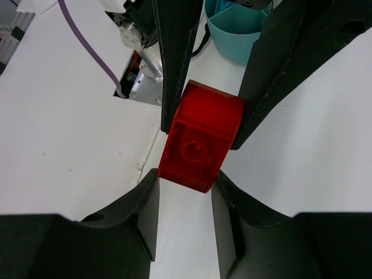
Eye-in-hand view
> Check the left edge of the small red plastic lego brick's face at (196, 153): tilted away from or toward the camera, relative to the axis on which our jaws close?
away
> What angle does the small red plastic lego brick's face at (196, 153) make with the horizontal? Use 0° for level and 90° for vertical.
43°
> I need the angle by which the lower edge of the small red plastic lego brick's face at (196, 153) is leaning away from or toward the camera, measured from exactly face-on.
away by 29°
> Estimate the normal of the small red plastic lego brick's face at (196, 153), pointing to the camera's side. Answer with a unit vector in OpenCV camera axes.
[-0.20, 0.42, -0.88]
